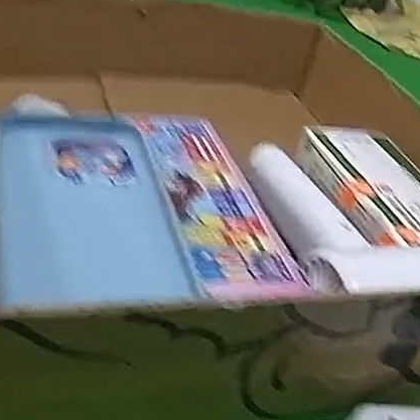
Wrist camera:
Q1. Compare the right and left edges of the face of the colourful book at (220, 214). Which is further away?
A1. The right edge

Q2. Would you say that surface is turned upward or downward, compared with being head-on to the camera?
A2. Upward

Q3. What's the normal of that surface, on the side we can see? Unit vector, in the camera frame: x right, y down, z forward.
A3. x=0.24, y=-0.82, z=-0.52

